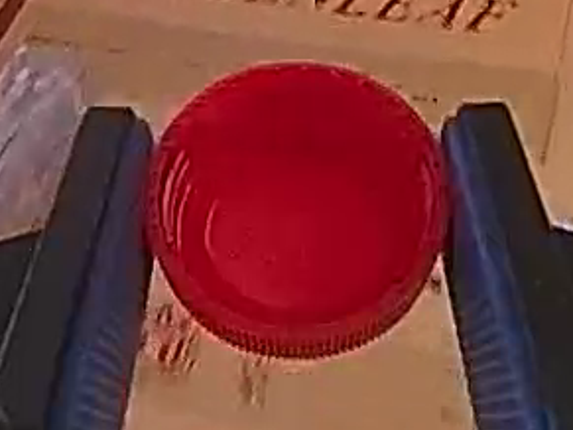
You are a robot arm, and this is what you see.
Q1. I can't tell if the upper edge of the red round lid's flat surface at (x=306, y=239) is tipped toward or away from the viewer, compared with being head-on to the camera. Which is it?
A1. away

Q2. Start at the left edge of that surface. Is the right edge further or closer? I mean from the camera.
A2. closer

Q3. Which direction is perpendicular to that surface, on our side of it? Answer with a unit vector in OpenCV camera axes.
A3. (-0.21, -0.29, -0.93)

